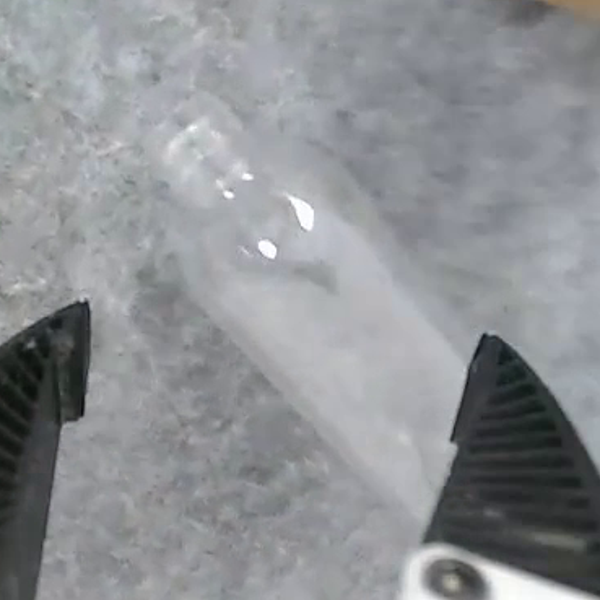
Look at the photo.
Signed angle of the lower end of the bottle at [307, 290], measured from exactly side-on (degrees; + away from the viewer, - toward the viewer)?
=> 37
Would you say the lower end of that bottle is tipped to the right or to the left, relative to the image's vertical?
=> right
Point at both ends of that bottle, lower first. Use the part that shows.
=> [453, 500] and [179, 105]
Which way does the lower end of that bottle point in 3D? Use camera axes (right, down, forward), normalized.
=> (0.47, 0.68, 0.56)
